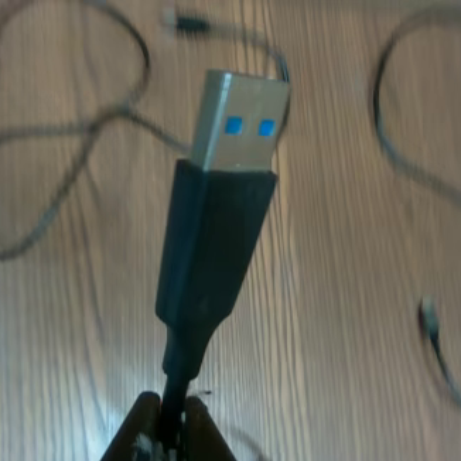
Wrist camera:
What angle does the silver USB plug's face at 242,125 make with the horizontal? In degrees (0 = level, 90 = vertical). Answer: 36 degrees
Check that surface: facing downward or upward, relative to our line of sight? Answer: Down
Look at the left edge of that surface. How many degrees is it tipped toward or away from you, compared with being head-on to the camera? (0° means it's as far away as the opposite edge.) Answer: Toward by 32 degrees
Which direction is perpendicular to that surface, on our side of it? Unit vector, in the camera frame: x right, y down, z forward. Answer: x=0.49, y=0.38, z=-0.78
